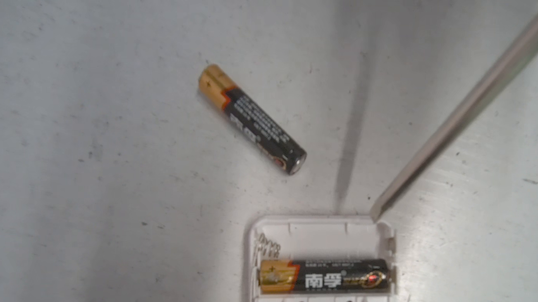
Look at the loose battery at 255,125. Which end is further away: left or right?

the left end

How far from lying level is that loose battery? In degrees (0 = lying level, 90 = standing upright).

2 degrees

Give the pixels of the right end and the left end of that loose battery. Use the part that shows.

300,169 and 202,71

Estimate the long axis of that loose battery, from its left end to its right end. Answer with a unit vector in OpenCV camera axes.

[0.70, 0.62, -0.35]

